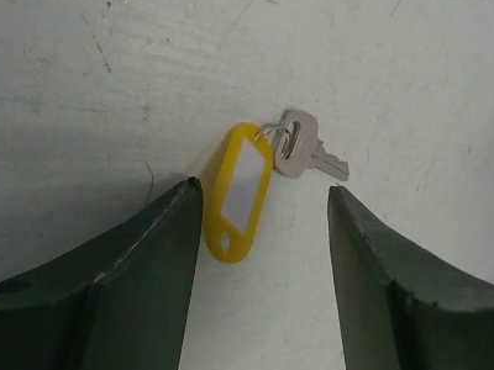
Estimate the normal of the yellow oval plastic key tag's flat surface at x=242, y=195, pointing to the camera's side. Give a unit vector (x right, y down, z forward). x=0.78, y=-0.12, z=-0.62
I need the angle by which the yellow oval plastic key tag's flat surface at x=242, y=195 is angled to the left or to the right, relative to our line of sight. right by 51°
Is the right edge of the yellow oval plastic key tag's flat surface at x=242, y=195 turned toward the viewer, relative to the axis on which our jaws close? no
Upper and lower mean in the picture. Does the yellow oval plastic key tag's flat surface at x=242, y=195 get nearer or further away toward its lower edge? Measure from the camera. nearer
